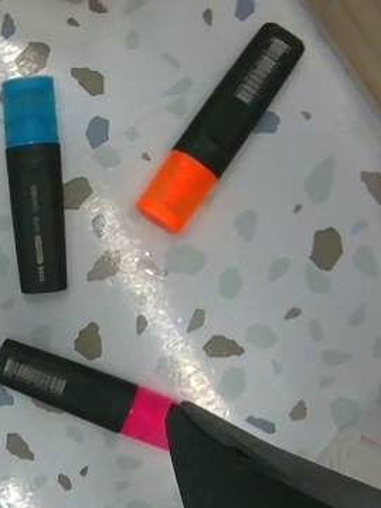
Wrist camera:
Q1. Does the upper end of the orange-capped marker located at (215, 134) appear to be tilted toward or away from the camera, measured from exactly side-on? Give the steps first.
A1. Ends: upper (287, 30); lower (155, 223)
Axis, lower to upper (right, down, forward): x=0.54, y=-0.82, z=0.19
Result: away from the camera

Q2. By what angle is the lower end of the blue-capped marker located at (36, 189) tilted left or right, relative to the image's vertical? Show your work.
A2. Ends: lower (45, 292); upper (26, 77)
Result: right by 5 deg

